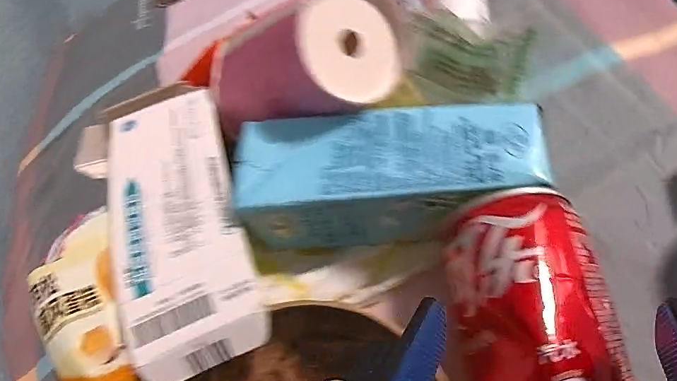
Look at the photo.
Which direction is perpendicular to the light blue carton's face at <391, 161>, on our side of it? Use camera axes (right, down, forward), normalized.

x=-0.22, y=-0.41, z=-0.88

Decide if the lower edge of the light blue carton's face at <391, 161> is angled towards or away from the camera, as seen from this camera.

Towards

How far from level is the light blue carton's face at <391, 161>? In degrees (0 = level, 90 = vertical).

6 deg

